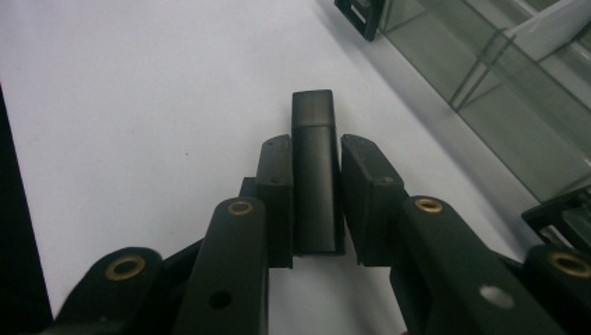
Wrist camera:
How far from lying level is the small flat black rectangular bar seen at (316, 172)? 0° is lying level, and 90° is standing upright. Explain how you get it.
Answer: Ends: lower (320, 255); upper (312, 90)
Axis, upper to lower (right, down, forward): (0.02, 0.94, -0.34)
Up: (-0.10, -0.34, -0.94)
Result: 0°
